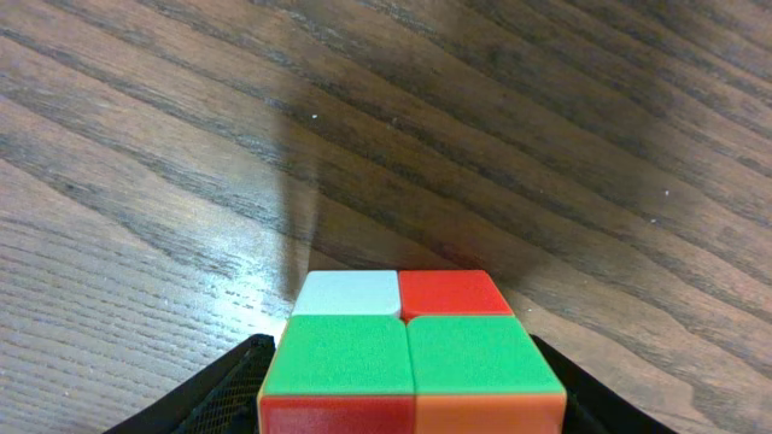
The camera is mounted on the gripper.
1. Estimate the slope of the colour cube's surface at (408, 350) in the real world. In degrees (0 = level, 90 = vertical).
87 deg.
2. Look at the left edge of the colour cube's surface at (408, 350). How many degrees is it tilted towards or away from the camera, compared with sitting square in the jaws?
Towards by 1 deg.
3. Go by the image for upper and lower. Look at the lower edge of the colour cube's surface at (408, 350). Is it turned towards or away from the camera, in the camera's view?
Towards.
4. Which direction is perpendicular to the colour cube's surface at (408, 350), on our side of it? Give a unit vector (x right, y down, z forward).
[0.02, -0.95, -0.32]
